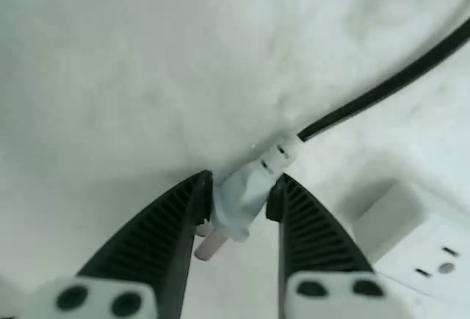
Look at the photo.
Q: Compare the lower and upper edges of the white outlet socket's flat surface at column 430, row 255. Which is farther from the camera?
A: the lower edge
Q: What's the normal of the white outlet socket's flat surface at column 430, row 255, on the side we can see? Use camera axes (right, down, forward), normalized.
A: (0.00, 0.50, -0.87)
